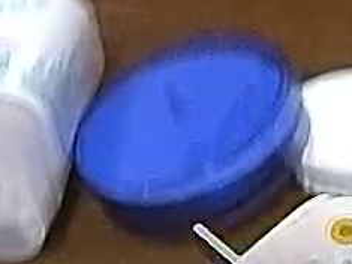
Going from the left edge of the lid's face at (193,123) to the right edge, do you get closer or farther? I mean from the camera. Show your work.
Normal (right, down, forward): (-0.31, -0.70, -0.65)
Result: closer

